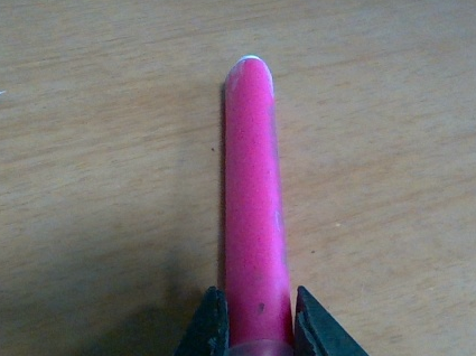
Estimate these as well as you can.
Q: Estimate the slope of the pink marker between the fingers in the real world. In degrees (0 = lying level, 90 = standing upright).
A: 1°.
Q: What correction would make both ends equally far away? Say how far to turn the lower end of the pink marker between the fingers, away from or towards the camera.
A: Turn it 42° away from the camera.
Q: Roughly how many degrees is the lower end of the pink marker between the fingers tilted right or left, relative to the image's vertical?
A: 2° right.
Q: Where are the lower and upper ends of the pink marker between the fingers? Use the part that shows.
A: [259, 345] and [248, 56]
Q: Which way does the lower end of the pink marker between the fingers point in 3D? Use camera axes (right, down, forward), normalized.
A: x=0.01, y=0.76, z=-0.65
